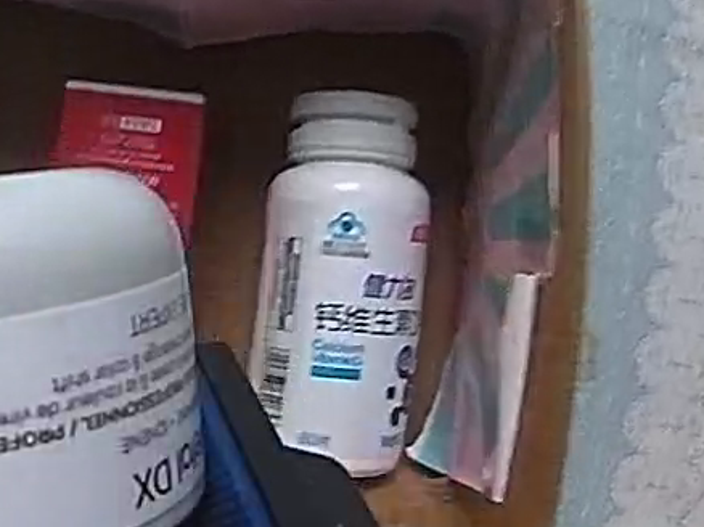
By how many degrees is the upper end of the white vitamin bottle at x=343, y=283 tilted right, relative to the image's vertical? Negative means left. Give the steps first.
Ends: upper x=340, y=90; lower x=335, y=474
Result: 1

